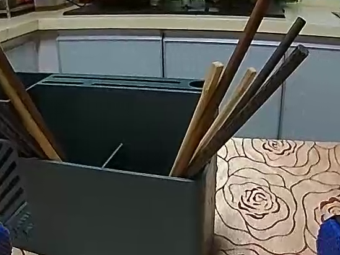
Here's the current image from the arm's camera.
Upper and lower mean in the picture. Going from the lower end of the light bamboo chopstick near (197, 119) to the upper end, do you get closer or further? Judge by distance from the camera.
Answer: Closer
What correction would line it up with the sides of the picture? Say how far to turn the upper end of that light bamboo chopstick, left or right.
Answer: Turn it 20° left
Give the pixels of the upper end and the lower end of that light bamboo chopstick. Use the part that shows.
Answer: (218, 61) and (175, 177)
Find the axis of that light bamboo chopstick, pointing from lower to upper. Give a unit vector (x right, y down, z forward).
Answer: [0.26, -0.79, -0.55]
